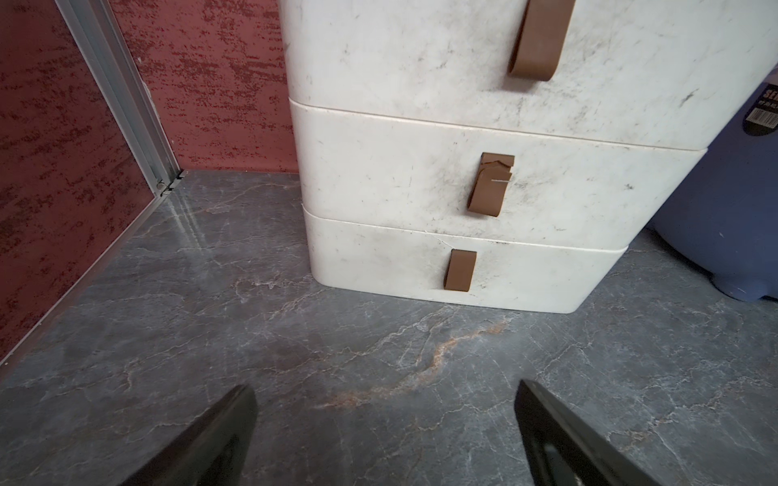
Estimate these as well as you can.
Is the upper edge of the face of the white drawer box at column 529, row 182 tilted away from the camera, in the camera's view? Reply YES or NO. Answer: NO
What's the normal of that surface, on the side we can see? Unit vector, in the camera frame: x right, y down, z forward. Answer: x=-0.03, y=0.64, z=-0.77
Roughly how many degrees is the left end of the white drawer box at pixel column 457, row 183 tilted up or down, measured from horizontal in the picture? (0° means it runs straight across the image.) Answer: Up by 7°.
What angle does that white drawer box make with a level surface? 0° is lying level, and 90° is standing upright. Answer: 1°.
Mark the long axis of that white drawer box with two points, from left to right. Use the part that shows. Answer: column 289, row 162 and column 684, row 212
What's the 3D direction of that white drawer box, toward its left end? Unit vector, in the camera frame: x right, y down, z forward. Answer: x=-0.99, y=-0.12, z=-0.02
